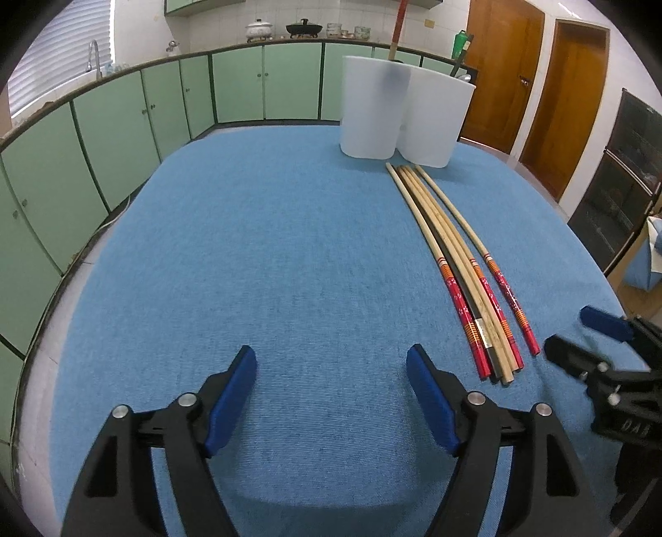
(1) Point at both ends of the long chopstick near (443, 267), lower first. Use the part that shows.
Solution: (485, 377) and (386, 163)
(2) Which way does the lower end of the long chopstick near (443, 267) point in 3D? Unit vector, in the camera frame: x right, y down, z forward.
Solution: (0.11, 0.76, -0.64)
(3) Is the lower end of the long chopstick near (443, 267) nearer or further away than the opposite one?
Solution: nearer
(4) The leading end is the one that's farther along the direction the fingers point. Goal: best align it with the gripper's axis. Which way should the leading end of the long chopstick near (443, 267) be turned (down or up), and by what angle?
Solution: turn it down by 37 deg
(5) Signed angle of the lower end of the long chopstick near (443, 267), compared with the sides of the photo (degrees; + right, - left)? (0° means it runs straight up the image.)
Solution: 25
